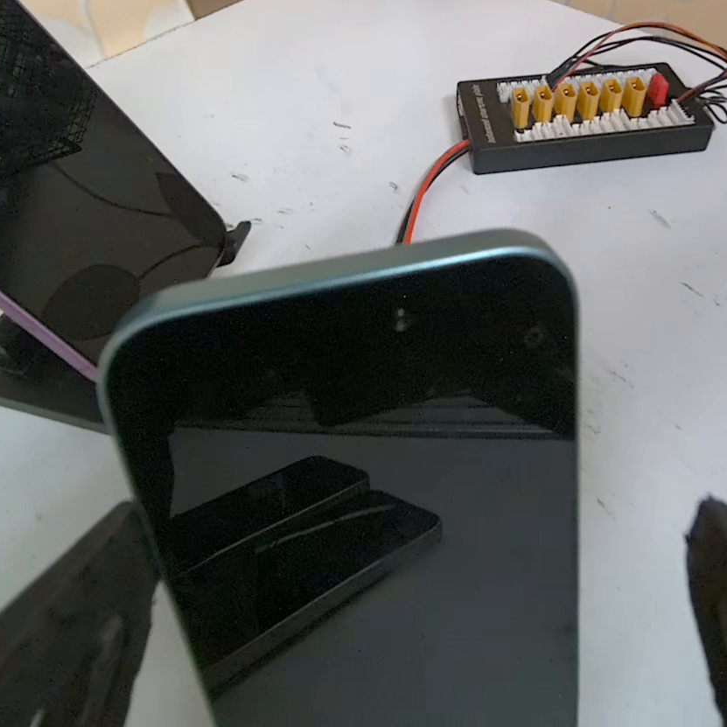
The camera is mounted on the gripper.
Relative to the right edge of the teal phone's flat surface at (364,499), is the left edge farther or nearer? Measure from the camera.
Nearer

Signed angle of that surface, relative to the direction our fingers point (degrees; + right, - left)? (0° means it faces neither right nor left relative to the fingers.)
10

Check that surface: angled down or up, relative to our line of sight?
Down

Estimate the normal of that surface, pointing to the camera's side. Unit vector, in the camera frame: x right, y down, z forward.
[0.10, 0.58, -0.81]

